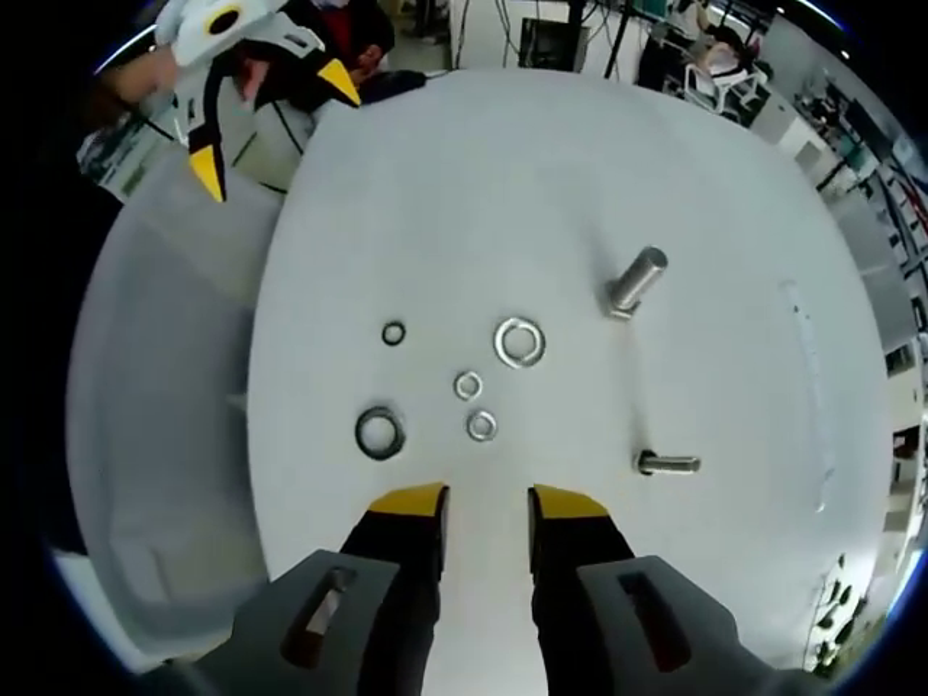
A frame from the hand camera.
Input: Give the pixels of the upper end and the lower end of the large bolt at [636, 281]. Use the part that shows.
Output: [659, 249] and [611, 314]
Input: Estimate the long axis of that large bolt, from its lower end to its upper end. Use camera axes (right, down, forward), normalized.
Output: (-0.06, -0.35, -0.94)
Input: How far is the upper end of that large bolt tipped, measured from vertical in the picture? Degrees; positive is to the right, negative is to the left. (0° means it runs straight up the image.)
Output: 37
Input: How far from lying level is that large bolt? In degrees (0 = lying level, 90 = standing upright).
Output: 87°
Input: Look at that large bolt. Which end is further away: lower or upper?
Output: the lower end
